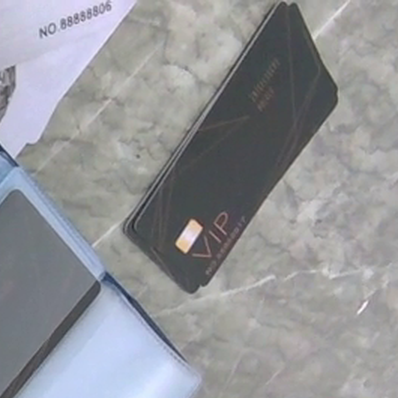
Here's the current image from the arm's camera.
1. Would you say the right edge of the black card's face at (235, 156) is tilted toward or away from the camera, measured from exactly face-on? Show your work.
Normal (right, down, forward): (0.75, 0.27, -0.61)
Result: away
